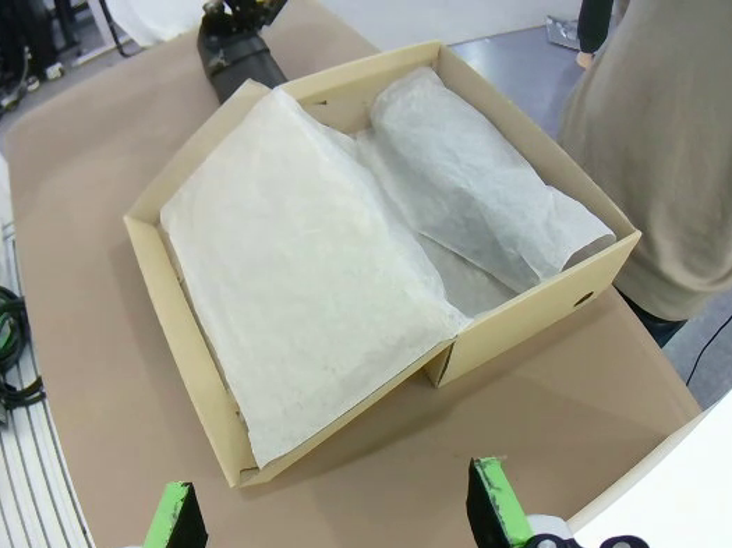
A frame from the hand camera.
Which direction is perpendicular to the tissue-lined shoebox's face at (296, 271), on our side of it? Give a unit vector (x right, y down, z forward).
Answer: x=-0.51, y=-0.18, z=-0.84
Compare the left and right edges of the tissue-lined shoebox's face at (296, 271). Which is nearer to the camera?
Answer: Right
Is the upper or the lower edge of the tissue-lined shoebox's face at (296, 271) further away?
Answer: Upper
